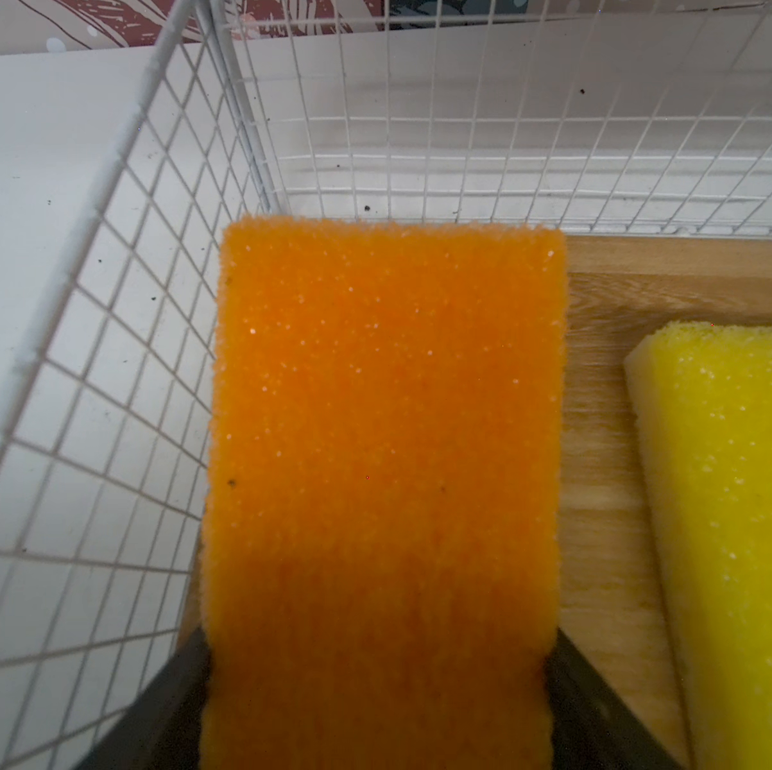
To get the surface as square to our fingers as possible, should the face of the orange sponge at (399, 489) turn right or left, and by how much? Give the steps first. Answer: Normal (right, down, forward): x=0.03, y=-0.09, z=-1.00
Fingers: x=-0.04, y=-0.47, z=0.88
Result: turn it 1° right
